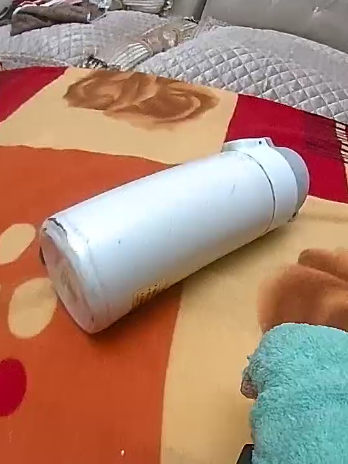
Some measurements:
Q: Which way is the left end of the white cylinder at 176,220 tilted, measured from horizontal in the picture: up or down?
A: down
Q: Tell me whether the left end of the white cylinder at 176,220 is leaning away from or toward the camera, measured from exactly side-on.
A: toward
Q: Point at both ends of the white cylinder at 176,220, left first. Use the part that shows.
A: 56,292 and 305,164
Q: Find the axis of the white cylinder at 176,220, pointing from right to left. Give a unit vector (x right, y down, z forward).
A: x=-0.77, y=0.39, z=-0.51
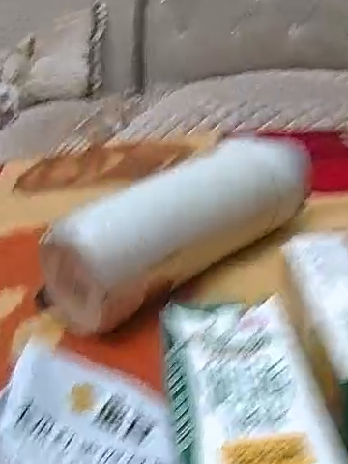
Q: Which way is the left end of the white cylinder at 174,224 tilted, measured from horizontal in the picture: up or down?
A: down
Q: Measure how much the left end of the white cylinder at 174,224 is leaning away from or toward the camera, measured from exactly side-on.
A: toward by 39°
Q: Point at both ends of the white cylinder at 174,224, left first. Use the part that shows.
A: 47,302 and 309,159
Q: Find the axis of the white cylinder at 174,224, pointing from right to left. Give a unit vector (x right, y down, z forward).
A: x=-0.71, y=0.38, z=-0.59
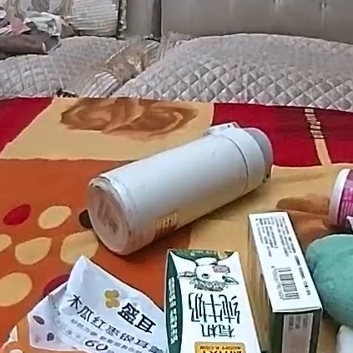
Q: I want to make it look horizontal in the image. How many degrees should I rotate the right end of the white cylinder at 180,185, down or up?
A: turn it down by 25°
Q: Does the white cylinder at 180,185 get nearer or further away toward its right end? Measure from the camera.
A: further away
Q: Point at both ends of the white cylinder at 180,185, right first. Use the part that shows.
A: 270,145 and 91,226
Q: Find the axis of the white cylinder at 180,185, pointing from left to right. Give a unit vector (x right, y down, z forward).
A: x=0.75, y=-0.32, z=0.58
